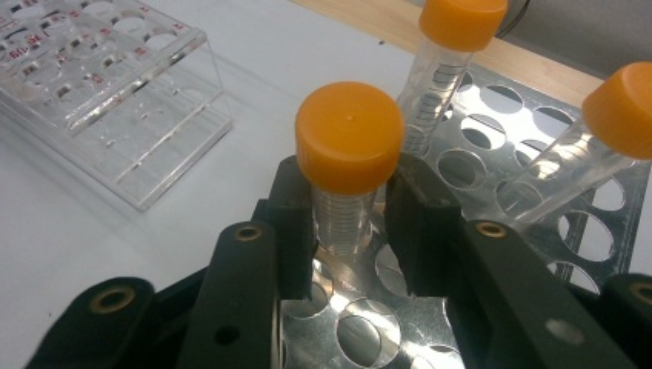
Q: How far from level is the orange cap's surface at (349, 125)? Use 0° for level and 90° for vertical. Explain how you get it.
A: Normal (right, down, forward): [-0.03, -0.44, -0.90]
Up: [0.05, -0.51, -0.86]
Result: 7 degrees.
